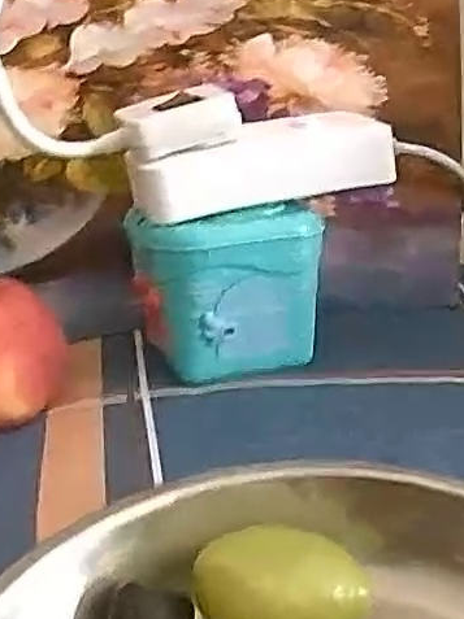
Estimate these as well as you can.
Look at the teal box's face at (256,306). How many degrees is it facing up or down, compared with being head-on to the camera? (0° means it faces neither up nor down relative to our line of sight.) down by 24°
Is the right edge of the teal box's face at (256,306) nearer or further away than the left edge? further away
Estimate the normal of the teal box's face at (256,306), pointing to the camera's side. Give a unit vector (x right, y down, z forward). x=0.35, y=0.38, z=-0.86
